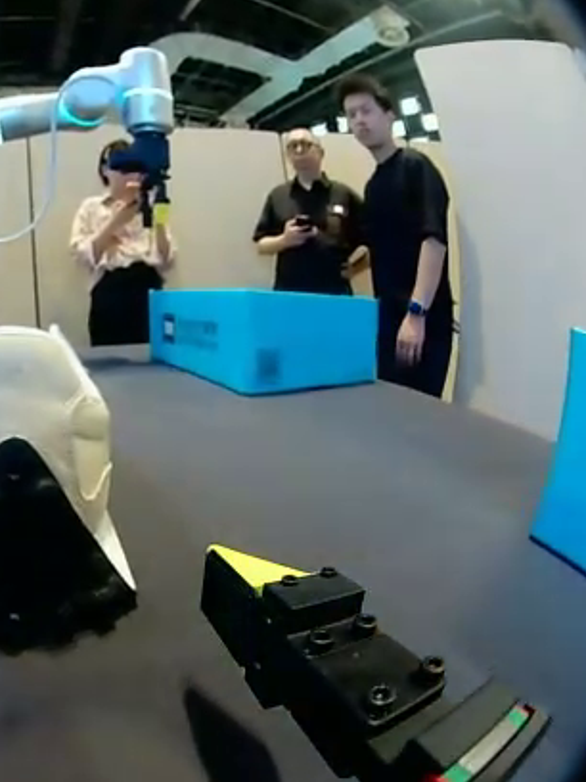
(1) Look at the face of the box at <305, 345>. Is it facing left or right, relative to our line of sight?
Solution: Right
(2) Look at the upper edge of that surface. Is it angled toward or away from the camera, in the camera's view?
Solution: Toward
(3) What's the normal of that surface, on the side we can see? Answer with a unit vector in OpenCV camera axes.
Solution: x=0.66, y=0.22, z=-0.72
